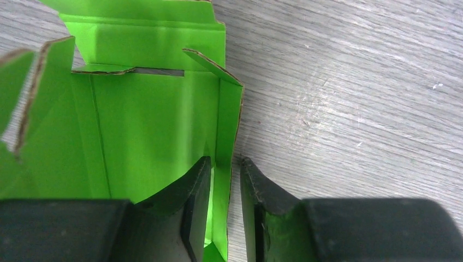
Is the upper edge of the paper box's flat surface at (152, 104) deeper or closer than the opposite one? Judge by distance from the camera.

Closer

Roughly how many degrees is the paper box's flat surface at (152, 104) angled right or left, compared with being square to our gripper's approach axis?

Left by 1 degree

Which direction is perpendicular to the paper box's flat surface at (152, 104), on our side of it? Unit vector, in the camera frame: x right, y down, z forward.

[0.00, 0.35, -0.94]

